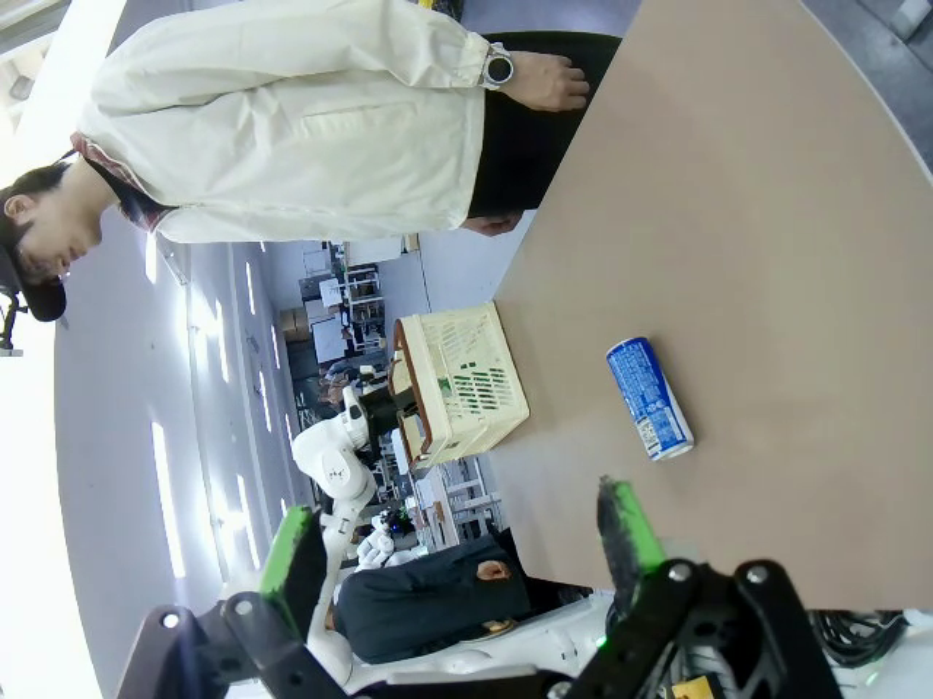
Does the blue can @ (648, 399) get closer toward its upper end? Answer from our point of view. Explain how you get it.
Ends: upper (622, 342); lower (672, 456)
Axis, lower to upper (right, down, forward): (-0.28, -0.85, 0.45)
Result: Nope
